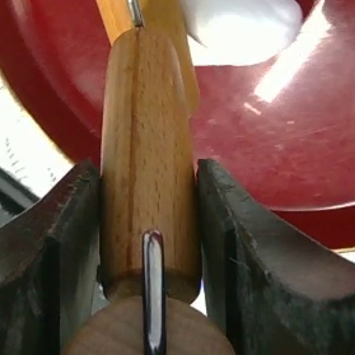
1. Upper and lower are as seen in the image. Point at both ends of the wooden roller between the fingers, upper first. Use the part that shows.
[143, 26] and [148, 302]
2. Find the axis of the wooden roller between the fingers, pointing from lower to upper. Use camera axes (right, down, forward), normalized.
x=-0.05, y=-0.78, z=0.62
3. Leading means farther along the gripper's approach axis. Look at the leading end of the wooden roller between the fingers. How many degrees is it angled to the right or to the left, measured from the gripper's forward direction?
Left by 1 deg.
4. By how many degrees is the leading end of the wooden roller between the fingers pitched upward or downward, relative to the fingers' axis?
Down by 6 deg.
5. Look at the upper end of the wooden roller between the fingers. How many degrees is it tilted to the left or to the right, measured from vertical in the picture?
Left by 1 deg.
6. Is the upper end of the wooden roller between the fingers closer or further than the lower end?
Further.
